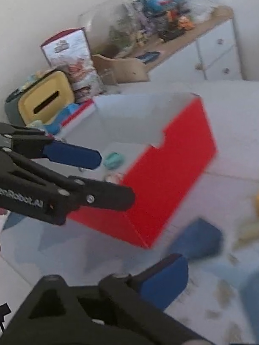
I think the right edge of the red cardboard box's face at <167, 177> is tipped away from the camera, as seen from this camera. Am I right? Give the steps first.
Normal (right, down, forward): [0.67, 0.11, -0.73]
Result: Yes

